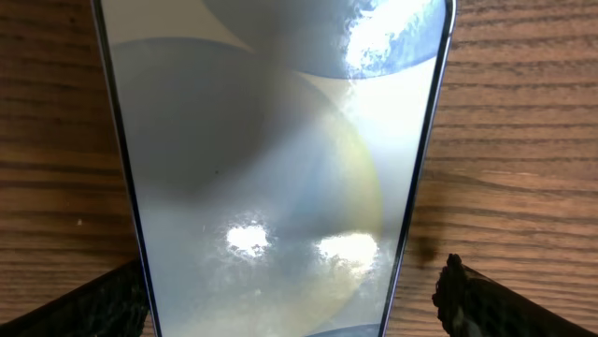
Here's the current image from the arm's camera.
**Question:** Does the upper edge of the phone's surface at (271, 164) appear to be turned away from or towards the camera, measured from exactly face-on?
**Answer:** towards the camera

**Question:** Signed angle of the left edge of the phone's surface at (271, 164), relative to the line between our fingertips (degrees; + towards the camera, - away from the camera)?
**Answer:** 2

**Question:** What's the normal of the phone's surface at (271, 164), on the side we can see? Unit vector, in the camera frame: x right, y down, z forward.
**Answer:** [0.03, 0.37, -0.93]

